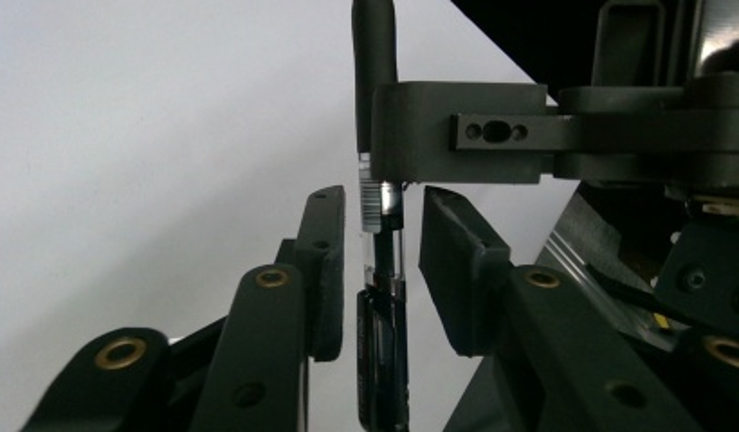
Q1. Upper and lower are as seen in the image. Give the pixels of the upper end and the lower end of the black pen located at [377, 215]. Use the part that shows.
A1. [363, 0] and [390, 430]

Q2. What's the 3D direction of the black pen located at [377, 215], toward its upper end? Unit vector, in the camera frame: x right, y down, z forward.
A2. x=-0.06, y=-0.99, z=-0.12

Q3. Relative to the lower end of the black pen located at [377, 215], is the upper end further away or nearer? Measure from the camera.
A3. nearer

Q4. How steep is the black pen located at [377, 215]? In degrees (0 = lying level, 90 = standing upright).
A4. 25 deg

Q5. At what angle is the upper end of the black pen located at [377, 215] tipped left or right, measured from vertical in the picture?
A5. left by 4 deg

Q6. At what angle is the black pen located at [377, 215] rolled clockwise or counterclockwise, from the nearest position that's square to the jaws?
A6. counterclockwise by 4 deg

